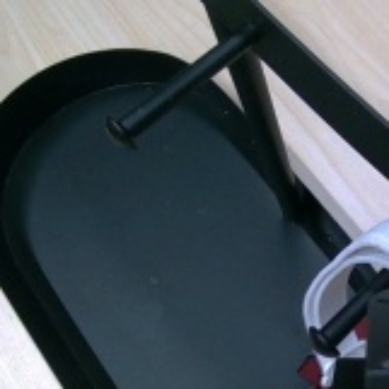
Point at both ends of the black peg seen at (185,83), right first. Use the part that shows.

(256,29) and (113,137)

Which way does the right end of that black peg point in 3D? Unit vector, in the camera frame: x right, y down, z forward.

x=0.76, y=-0.64, z=0.05

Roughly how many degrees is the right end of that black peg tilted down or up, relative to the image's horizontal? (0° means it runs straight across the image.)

Up by 37 degrees.

